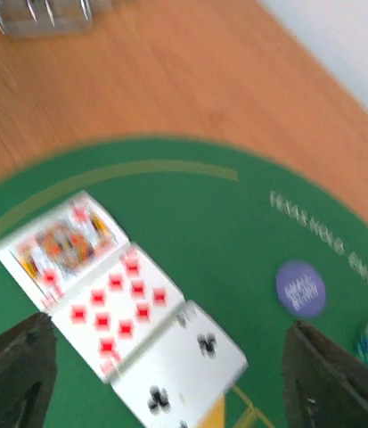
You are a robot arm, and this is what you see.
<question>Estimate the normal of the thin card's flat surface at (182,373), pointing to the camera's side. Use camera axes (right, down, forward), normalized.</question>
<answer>[0.26, -0.44, -0.86]</answer>
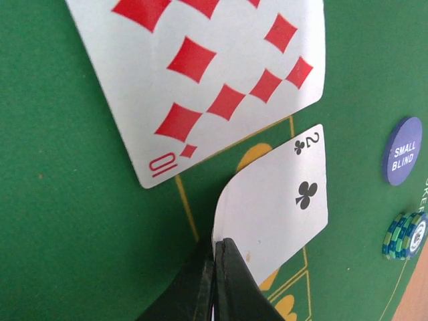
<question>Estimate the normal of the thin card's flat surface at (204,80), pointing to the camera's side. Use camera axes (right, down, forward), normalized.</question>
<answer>[0.55, 0.27, -0.79]</answer>
